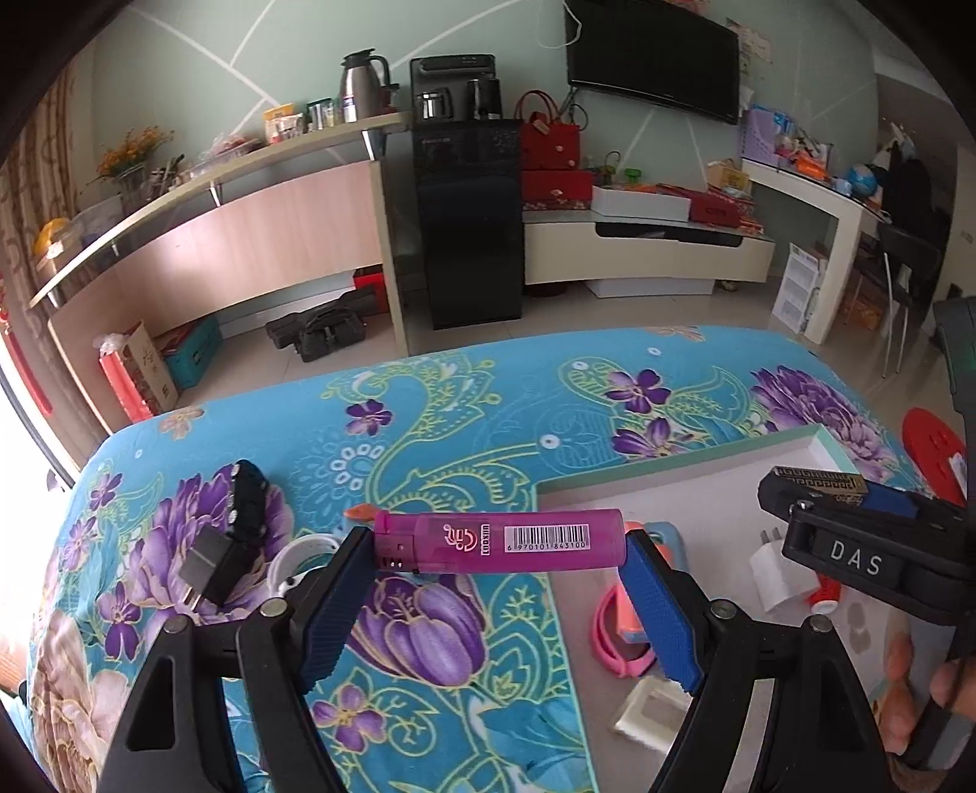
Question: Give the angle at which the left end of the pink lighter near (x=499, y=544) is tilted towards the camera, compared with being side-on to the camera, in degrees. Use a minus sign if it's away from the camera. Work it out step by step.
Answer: Ends: left (x=373, y=540); right (x=625, y=539)
Axis, right to left (right, down, forward): (-1.00, -0.02, -0.05)
Result: 5

